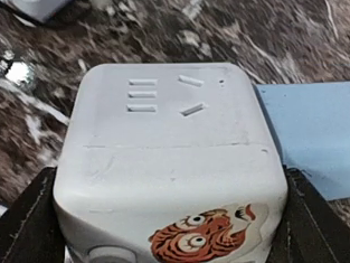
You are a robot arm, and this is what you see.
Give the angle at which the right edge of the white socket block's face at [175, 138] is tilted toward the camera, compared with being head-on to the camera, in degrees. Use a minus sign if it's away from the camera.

-2

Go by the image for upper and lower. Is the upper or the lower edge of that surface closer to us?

The lower edge

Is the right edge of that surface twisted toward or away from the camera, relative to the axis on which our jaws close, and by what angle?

1 deg away from the camera

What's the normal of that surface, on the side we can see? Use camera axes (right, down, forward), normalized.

(0.02, -0.74, -0.67)

